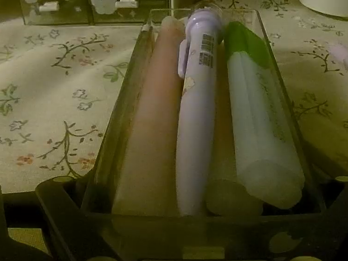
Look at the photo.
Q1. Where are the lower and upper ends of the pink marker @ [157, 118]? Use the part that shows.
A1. [143, 218] and [173, 17]

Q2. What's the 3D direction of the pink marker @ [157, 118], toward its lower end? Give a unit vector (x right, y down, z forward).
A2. [-0.07, 0.71, -0.70]

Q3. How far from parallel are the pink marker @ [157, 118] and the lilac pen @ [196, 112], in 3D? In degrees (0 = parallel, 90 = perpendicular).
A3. 1 degree

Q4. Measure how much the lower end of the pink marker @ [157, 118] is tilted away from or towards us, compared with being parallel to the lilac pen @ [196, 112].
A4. 0 degrees

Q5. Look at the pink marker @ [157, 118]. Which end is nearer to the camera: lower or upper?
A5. the lower end

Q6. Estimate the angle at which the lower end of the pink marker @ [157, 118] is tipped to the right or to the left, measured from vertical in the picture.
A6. to the left by 8 degrees

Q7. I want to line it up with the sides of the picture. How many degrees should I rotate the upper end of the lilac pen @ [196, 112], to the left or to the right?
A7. turn it to the left by 4 degrees

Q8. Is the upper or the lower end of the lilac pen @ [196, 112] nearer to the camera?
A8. the lower end

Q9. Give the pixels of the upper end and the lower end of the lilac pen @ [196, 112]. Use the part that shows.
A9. [203, 8] and [190, 216]

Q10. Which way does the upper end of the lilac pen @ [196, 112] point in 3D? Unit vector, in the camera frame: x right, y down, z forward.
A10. [0.09, -0.71, 0.69]

